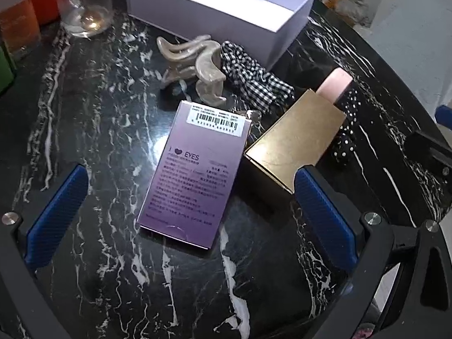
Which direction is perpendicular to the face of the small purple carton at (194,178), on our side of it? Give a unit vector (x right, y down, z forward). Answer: [0.05, -0.07, -1.00]
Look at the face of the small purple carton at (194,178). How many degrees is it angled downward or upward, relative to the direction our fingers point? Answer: 37° up.
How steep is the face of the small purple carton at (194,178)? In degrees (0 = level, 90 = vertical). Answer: 25°.
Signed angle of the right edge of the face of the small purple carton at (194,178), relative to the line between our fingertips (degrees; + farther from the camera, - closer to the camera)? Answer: -6
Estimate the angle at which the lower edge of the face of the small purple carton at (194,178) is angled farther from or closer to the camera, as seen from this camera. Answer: 2° closer.
